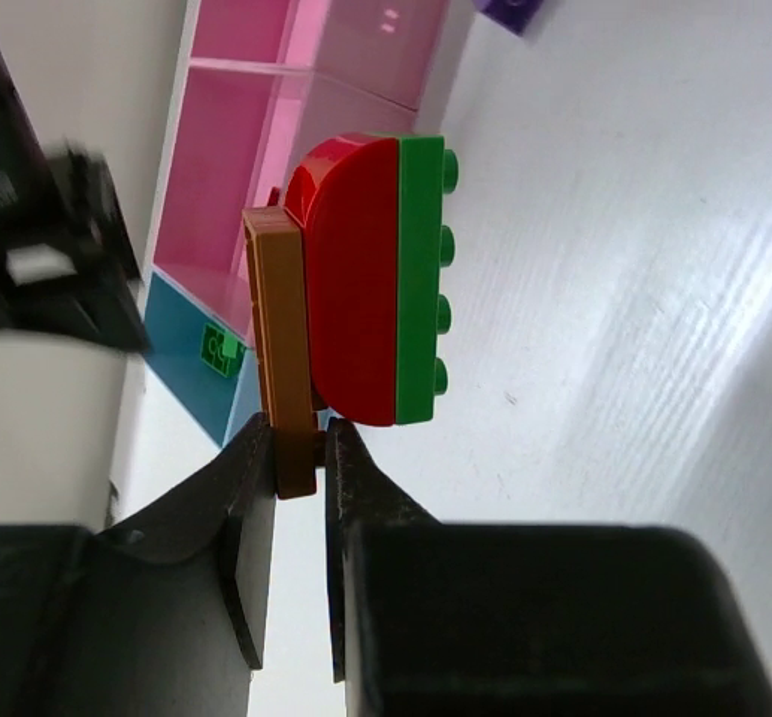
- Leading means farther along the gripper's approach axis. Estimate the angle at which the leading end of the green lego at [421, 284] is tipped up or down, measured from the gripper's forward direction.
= up by 68 degrees
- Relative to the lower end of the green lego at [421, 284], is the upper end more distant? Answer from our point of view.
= no
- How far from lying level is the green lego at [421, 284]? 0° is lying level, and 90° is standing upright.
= 21 degrees
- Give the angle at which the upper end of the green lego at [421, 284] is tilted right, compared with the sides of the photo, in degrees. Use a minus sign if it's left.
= 1
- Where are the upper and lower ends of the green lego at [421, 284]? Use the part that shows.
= [425, 136] and [418, 424]
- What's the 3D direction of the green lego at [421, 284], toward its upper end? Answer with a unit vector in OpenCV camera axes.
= x=-0.01, y=-0.88, z=-0.47
